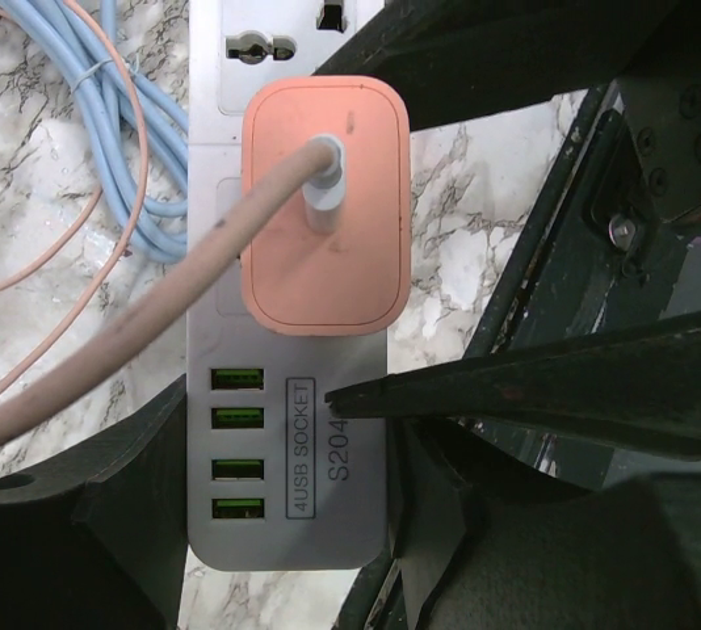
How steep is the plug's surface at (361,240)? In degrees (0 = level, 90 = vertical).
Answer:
22 deg
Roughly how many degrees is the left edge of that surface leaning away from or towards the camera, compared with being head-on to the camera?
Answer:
Towards the camera by 6 deg
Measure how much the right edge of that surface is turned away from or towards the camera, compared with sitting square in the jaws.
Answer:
Away from the camera by 1 deg
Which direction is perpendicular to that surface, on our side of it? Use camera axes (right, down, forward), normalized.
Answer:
x=0.08, y=-0.03, z=-1.00
